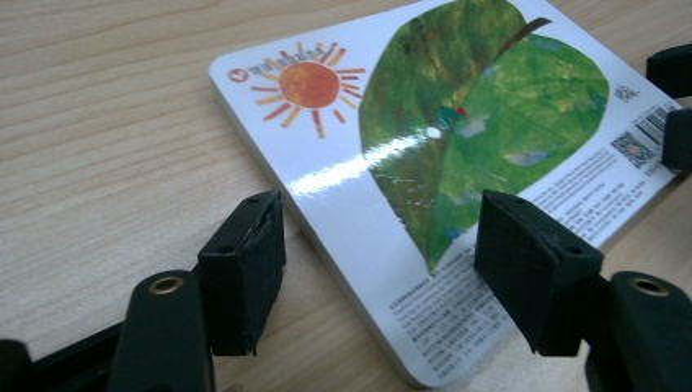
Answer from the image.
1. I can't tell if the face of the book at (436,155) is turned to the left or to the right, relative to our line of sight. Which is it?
Right.
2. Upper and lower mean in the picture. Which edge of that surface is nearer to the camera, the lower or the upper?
Lower.
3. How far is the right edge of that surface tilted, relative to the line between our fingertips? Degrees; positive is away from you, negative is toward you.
9
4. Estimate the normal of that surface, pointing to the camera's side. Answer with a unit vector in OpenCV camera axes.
[0.16, -0.46, -0.87]
